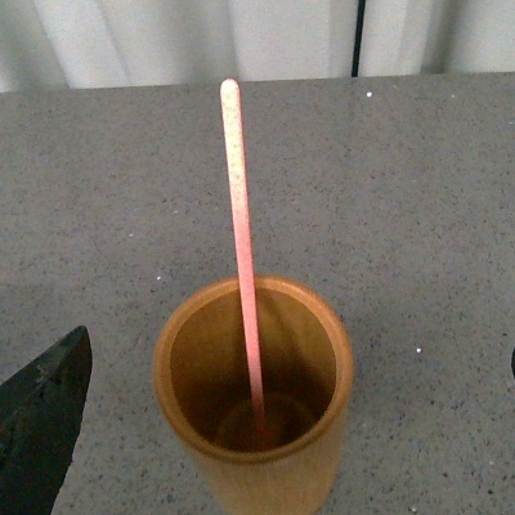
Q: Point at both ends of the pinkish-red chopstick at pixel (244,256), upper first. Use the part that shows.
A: (229,79) and (260,439)
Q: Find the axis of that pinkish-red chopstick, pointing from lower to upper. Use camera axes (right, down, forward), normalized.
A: [-0.07, -0.90, -0.43]
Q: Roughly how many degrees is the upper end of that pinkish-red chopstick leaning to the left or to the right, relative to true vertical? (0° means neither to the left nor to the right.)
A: Right by 3 degrees.
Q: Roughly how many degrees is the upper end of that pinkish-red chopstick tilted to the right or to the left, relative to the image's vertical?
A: Left by 5 degrees.
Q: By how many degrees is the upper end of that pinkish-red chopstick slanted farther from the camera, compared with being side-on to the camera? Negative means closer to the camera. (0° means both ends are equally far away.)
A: -29
